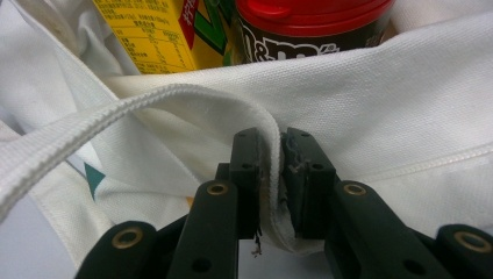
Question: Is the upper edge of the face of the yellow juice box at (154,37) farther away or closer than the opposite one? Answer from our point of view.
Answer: Closer.

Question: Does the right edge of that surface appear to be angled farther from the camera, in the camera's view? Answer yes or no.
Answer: No.

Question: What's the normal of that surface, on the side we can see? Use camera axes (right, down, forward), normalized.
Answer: x=-0.41, y=0.77, z=-0.49

